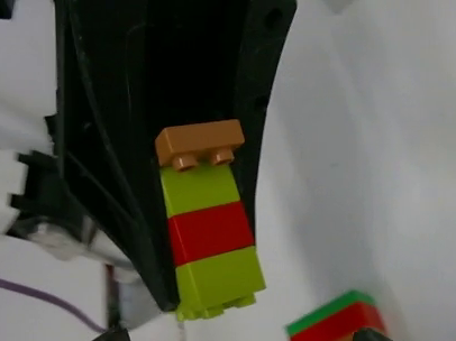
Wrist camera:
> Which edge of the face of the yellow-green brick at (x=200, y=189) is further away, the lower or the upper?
The upper edge
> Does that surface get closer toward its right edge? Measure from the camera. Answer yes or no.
No
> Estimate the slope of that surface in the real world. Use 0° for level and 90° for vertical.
71 degrees
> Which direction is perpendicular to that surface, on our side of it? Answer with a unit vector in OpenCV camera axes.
(0.45, -0.21, -0.87)
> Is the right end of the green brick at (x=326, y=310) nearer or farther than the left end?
Nearer
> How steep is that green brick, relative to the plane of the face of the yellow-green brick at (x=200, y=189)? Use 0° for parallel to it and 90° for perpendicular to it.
51 degrees
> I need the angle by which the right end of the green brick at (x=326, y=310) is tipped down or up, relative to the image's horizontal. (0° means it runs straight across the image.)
28 degrees up
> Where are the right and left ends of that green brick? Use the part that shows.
(x=367, y=288) and (x=287, y=331)
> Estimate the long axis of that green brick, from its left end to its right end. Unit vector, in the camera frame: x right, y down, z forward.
(0.71, -0.58, -0.39)
